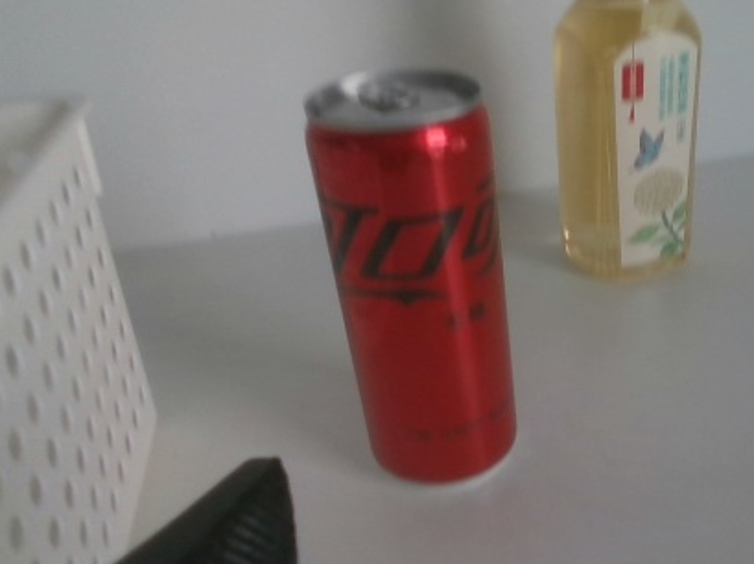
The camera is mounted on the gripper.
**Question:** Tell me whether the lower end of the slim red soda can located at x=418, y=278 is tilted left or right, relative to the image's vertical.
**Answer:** Right.

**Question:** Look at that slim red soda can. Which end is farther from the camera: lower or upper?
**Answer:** The lower end.

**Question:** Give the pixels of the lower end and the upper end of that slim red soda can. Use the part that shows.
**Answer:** x=447, y=481 and x=388, y=71

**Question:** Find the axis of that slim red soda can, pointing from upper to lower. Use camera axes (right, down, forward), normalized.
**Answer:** [0.14, 0.82, 0.55]

